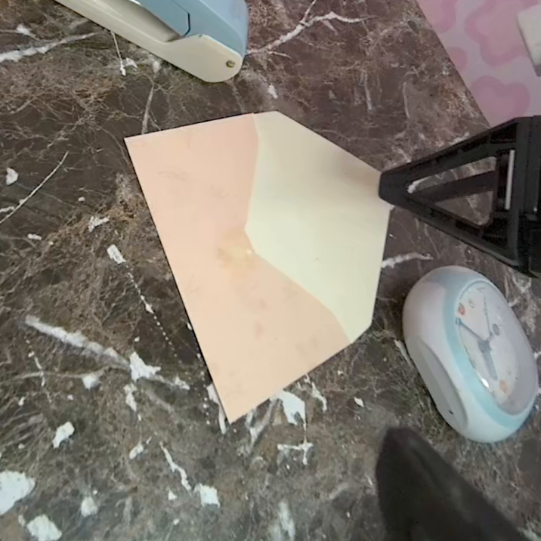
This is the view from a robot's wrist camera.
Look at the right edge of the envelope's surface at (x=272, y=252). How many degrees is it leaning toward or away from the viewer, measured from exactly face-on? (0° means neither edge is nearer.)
41 degrees away
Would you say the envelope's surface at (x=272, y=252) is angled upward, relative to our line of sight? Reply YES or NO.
YES
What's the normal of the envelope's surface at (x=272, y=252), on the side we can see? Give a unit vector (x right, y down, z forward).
[0.63, -0.26, -0.74]
